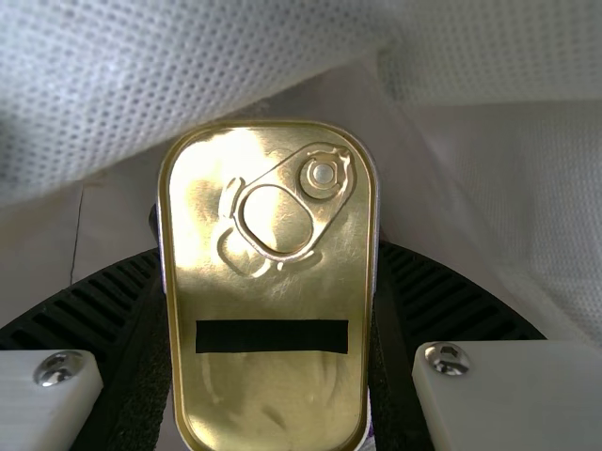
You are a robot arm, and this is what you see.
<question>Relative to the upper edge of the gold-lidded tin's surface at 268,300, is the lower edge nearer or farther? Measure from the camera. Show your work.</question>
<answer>Normal (right, down, forward): [0.01, 0.12, -0.99]
Result: Farther.</answer>
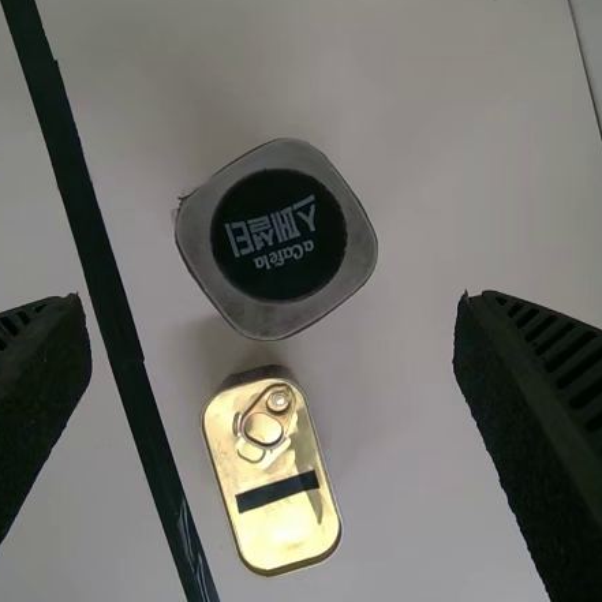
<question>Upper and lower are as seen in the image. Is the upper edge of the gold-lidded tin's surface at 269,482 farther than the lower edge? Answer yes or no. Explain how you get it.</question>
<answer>Normal (right, down, forward): [0.06, 0.08, -1.00]
Result: No.</answer>
